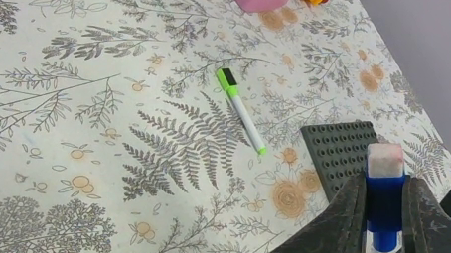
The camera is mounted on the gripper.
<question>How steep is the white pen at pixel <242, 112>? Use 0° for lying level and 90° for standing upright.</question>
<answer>2°</answer>
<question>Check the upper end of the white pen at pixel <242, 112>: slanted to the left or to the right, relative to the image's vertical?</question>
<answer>to the left</answer>
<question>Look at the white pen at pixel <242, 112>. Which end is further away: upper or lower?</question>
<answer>the upper end</answer>
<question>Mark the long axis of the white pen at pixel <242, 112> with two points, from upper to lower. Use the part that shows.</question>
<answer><220, 69> and <263, 153></answer>
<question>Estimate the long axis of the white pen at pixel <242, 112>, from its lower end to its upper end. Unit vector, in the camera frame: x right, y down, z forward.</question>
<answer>(-0.41, -0.88, 0.23)</answer>
